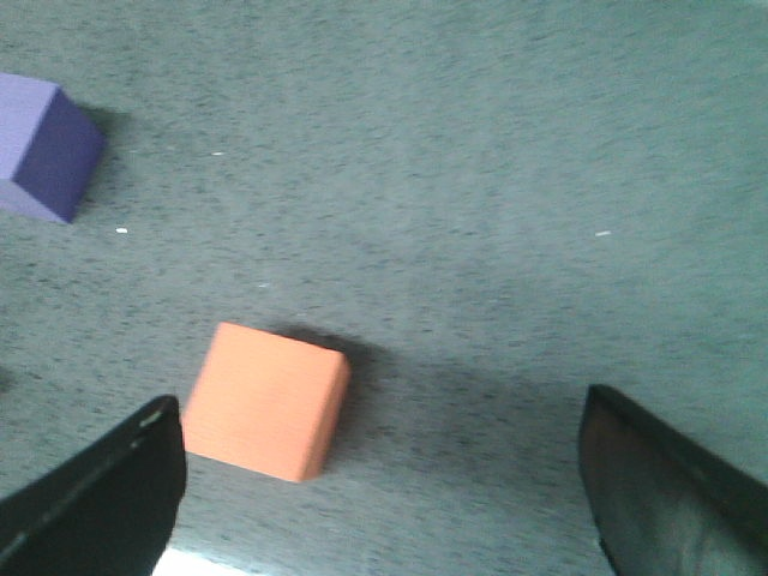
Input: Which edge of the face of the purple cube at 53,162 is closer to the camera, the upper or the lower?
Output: The upper edge.
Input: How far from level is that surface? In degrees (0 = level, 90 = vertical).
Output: 89 degrees.
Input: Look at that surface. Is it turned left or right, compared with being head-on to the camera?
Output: Right.
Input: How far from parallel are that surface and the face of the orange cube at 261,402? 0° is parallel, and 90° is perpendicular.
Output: 89 degrees.
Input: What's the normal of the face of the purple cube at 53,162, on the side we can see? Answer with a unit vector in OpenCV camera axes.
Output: [0.97, 0.25, -0.06]
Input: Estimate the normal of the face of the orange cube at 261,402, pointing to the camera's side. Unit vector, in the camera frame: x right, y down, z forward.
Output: [0.00, -0.28, -0.96]
